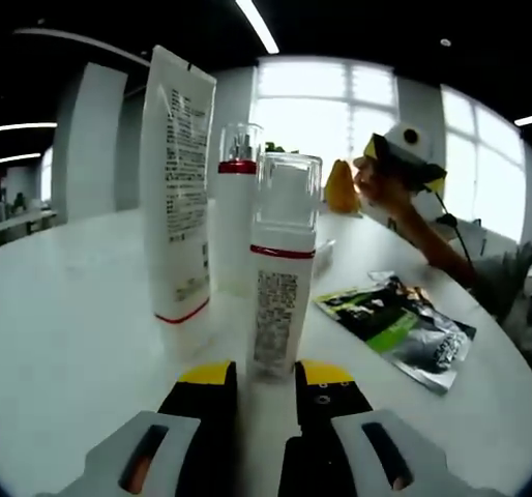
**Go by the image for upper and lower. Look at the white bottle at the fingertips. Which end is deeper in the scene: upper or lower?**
Lower.

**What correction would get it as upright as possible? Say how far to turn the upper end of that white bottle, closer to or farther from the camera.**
Turn it closer to the camera by 4°.

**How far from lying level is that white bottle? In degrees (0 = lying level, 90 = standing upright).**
86°.

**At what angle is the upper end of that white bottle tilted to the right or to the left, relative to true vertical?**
Left by 2°.

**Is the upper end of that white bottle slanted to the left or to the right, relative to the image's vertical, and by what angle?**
Right by 4°.

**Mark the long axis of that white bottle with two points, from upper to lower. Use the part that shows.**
(289, 153) and (272, 379)

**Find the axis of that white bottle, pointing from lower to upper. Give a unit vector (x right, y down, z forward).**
x=0.05, y=-0.98, z=-0.21

